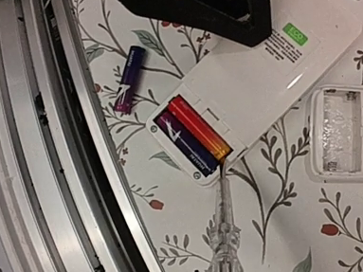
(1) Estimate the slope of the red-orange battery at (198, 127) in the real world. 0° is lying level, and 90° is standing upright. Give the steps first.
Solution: Ends: lower (225, 156); upper (172, 99)
Axis, upper to lower (right, down, forward): [0.65, 0.72, -0.25]
Up: [-0.22, -0.12, -0.97]
Result: 1 degree
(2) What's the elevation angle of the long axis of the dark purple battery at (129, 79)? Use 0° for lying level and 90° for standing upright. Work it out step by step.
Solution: Ends: upper (139, 46); lower (120, 112)
Axis, lower to upper (right, down, forward): [0.23, -0.97, 0.06]
Up: [-0.22, -0.12, -0.97]
Result: 1 degree
